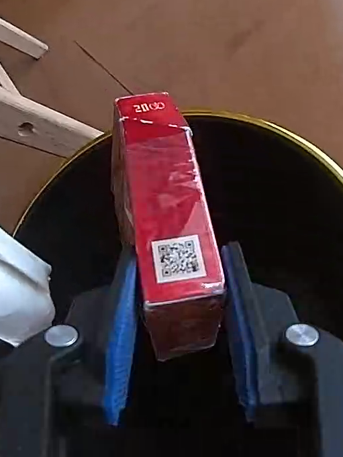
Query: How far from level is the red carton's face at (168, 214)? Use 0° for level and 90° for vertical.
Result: 22 degrees.
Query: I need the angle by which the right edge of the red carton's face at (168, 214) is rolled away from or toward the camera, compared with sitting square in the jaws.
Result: 2 degrees toward.
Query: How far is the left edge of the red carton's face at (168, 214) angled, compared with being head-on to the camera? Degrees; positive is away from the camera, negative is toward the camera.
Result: 4
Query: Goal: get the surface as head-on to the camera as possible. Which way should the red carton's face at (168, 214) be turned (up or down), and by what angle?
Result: Turn it 32 degrees down.
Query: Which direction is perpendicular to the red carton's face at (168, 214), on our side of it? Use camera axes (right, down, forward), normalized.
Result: (-0.06, -0.50, -0.86)
